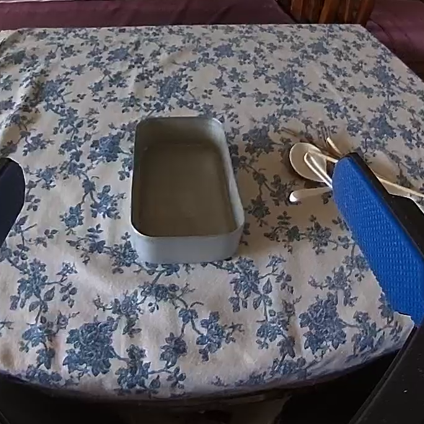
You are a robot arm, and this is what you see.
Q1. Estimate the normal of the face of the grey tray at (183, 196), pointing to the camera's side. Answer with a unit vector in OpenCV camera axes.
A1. (0.07, -0.62, -0.78)

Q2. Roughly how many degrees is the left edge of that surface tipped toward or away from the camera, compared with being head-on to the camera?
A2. 1 degree toward

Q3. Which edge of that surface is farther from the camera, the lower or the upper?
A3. Upper

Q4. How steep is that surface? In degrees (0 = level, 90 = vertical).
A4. 1 degree

